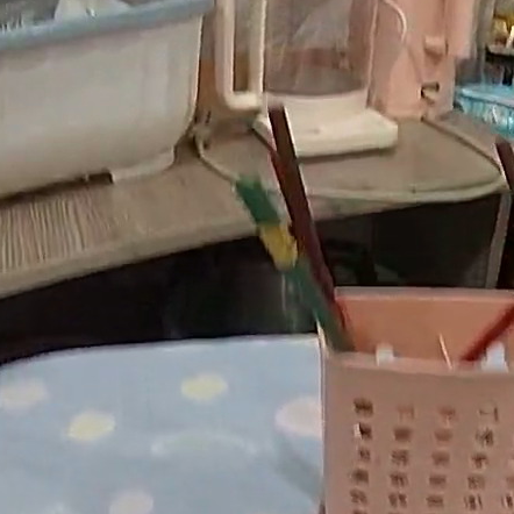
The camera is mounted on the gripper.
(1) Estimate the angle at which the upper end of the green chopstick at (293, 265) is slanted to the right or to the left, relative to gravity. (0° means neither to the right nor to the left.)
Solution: to the left by 23 deg
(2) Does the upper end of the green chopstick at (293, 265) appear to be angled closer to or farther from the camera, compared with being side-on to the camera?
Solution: closer to the camera
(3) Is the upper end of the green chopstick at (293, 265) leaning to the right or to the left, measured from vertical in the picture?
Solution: to the left
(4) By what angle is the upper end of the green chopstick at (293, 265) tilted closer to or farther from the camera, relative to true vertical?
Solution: closer to the camera by 23 deg
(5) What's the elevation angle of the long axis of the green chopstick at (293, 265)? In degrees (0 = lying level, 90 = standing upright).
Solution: 59 deg
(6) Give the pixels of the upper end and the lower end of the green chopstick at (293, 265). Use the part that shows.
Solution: (240, 177) and (347, 352)
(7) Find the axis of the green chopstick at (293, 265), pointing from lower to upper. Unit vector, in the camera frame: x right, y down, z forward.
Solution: (-0.41, -0.60, -0.69)
